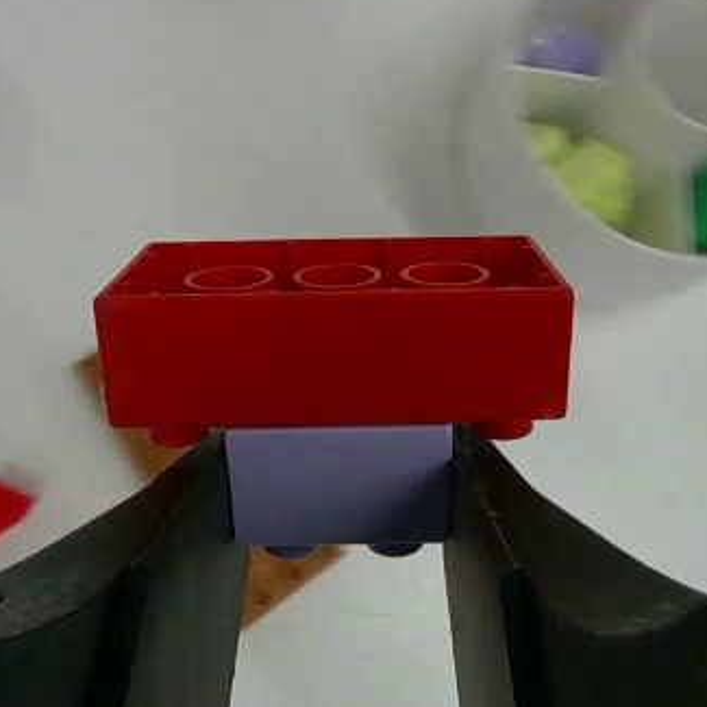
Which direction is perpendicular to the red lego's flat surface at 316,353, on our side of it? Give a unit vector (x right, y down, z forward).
[-0.01, 0.34, -0.94]
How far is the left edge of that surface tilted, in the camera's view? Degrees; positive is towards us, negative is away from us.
-3
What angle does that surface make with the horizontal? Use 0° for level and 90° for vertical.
35 deg
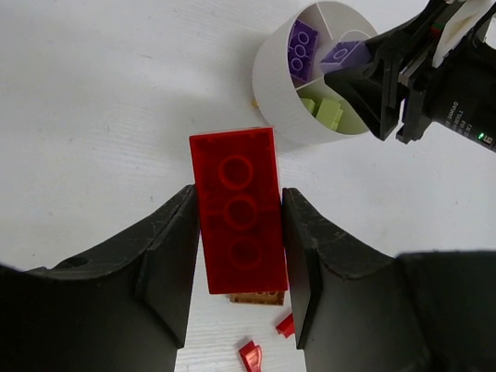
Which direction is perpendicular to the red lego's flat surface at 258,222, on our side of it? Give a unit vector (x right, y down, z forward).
[-0.09, 0.17, -0.98]
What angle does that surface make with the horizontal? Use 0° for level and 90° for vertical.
35 deg
